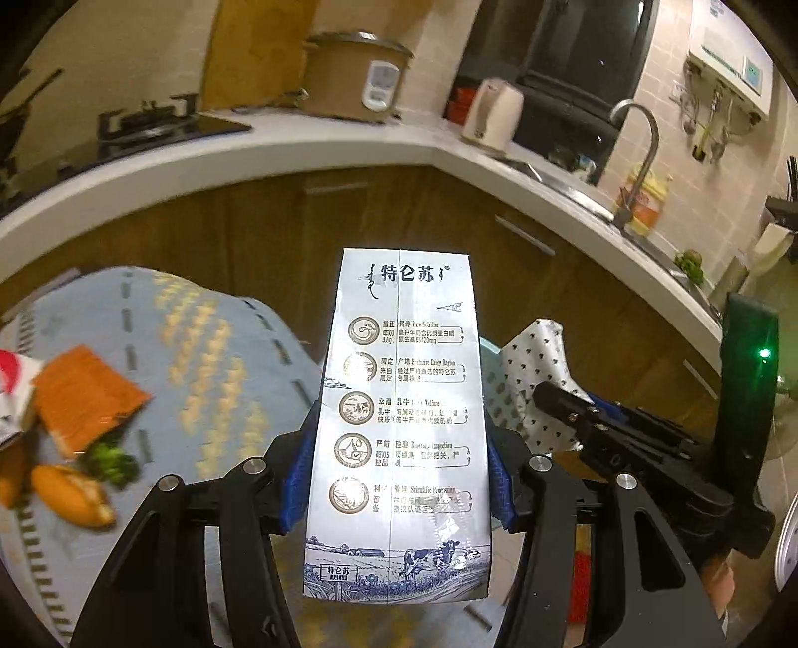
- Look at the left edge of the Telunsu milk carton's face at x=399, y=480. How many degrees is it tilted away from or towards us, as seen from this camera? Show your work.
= Normal (right, down, forward): x=0.05, y=-0.55, z=-0.84
Result: 3 degrees towards us
